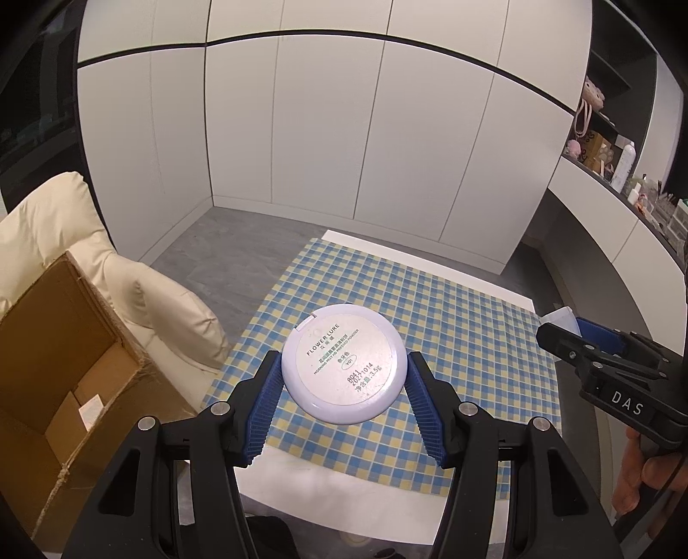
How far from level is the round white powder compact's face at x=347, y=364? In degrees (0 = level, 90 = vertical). 17 deg
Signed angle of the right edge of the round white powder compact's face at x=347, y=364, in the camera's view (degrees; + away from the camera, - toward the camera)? 1
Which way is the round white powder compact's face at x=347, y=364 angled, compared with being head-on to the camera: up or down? up
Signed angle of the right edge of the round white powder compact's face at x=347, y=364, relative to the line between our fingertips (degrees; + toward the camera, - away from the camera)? 1
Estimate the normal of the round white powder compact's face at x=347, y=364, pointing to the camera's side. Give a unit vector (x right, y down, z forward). [0.00, -0.50, -0.86]
